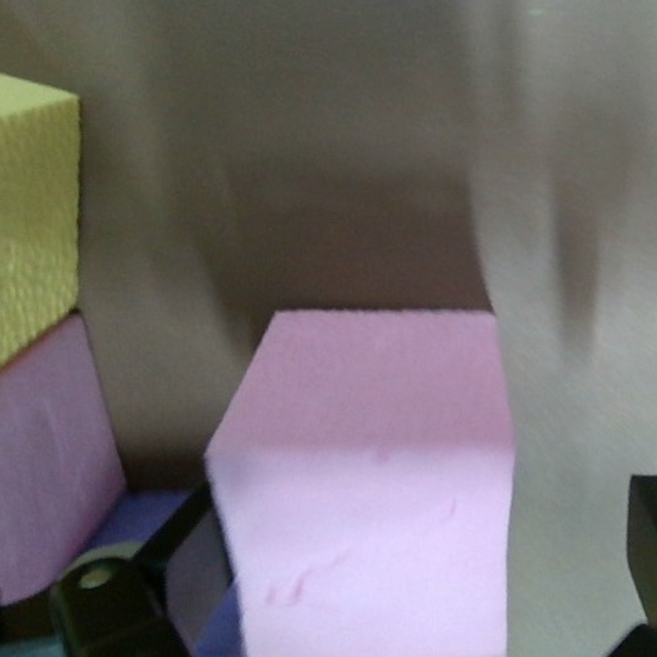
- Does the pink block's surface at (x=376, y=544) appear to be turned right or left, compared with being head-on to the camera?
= Left
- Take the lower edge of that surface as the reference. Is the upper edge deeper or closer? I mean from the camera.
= Closer
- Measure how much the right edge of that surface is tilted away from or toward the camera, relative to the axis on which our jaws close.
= Away by 1 degree
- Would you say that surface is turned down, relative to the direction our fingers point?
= Yes
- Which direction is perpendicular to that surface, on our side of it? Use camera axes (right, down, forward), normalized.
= x=-0.19, y=0.49, z=-0.85
